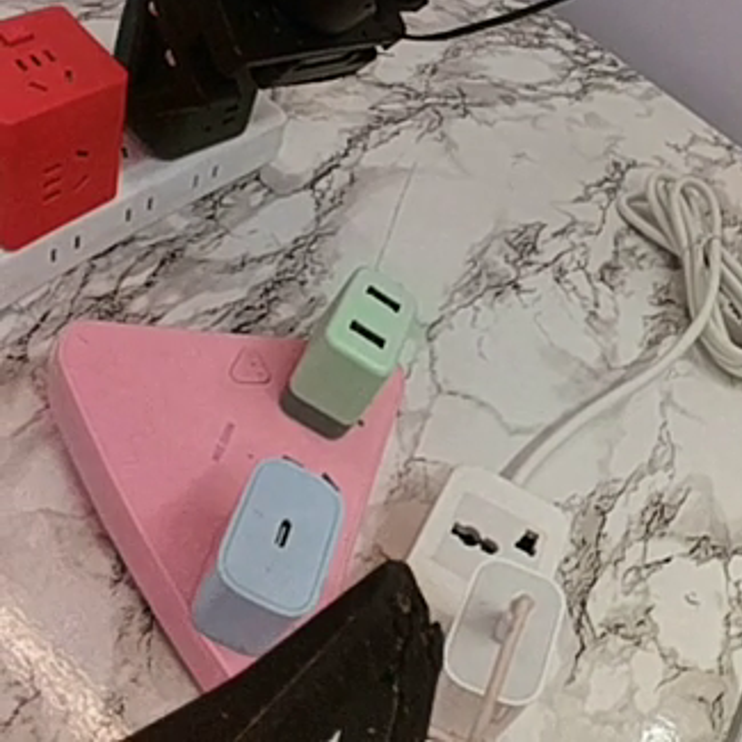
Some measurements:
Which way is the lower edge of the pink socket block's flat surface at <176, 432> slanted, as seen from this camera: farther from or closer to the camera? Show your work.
Normal (right, down, forward): [0.40, -0.53, -0.74]
Result: closer

